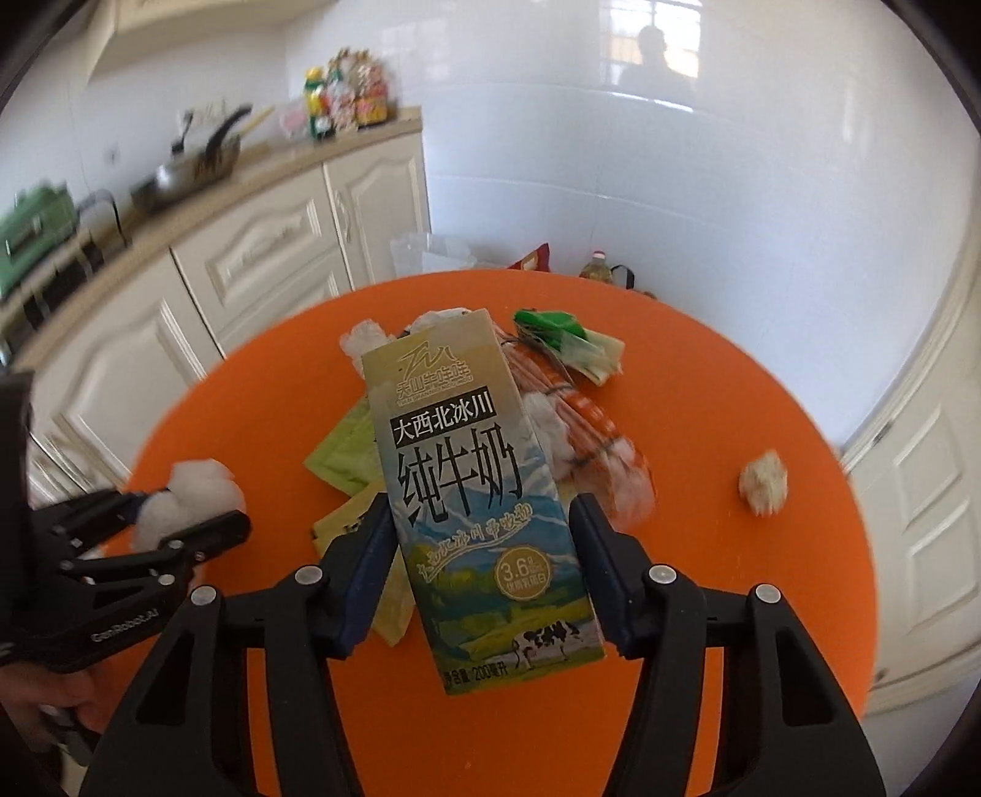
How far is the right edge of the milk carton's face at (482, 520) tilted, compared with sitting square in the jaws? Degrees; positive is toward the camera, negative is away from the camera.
7

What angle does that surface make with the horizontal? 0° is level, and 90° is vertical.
23°.

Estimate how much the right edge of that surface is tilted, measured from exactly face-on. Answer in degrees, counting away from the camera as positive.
-7

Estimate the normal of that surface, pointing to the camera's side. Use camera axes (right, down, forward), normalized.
(-0.10, -0.34, -0.93)

